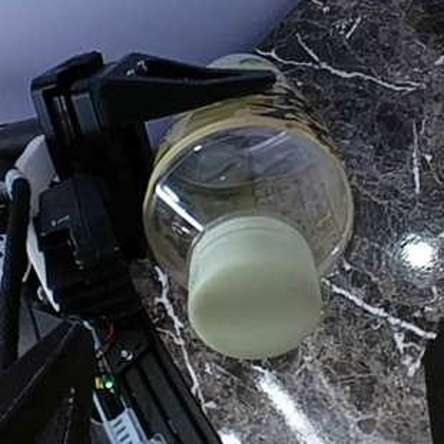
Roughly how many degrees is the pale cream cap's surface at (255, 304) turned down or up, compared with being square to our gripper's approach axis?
16° up.
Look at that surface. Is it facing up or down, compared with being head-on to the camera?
Down.
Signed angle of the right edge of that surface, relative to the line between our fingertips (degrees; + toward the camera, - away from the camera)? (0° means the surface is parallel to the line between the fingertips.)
-2
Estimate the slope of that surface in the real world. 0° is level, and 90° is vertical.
57°.
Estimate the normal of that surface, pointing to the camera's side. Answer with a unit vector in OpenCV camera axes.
x=-0.06, y=0.40, z=-0.91
